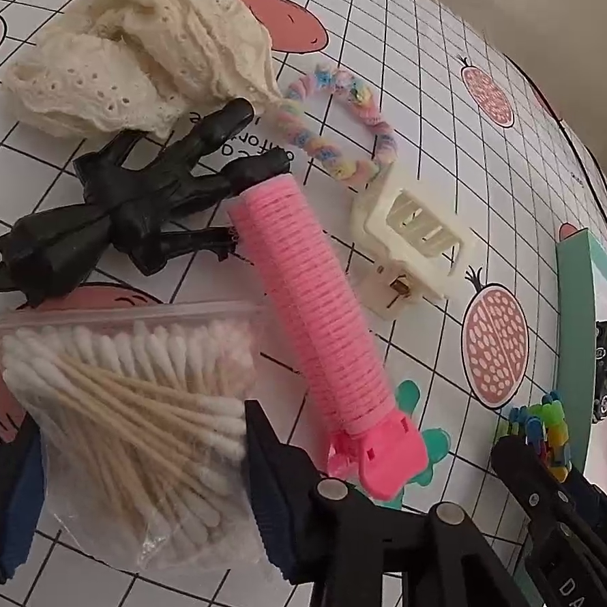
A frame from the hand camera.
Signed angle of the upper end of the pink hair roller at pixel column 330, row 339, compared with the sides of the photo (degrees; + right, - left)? -23
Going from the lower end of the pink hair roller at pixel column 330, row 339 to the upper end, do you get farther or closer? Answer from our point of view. closer
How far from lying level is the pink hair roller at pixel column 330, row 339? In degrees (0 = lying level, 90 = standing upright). 6 deg
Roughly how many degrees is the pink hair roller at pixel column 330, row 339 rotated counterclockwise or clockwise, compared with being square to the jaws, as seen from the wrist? 27 deg counterclockwise
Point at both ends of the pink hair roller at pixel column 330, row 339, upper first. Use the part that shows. column 255, row 185 and column 387, row 499
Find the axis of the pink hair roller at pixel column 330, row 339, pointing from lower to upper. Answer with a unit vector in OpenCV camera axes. [-0.43, -0.90, -0.08]
